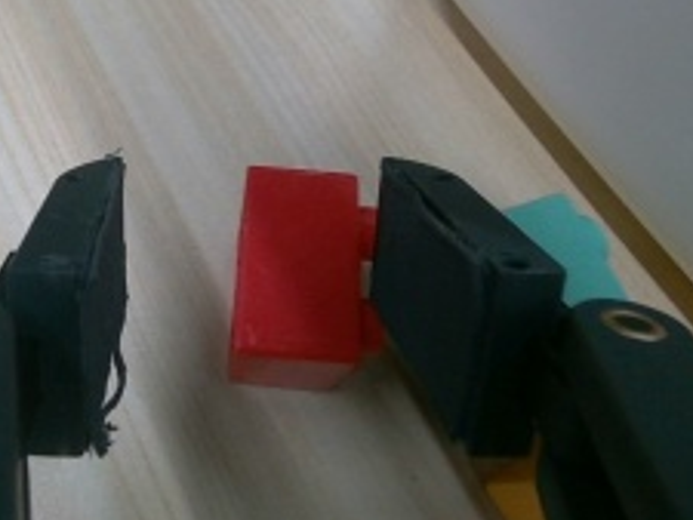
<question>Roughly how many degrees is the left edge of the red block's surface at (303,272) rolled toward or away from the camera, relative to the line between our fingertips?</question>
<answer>away by 2 degrees</answer>
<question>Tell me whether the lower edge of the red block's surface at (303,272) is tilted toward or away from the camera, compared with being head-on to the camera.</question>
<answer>toward</answer>
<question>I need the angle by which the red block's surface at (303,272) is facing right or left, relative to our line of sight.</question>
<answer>right by 8 degrees</answer>
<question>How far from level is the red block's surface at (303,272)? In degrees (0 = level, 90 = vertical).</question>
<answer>1 degree</answer>
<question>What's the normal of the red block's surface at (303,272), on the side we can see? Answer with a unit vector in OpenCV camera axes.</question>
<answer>x=0.18, y=-0.34, z=-0.92</answer>
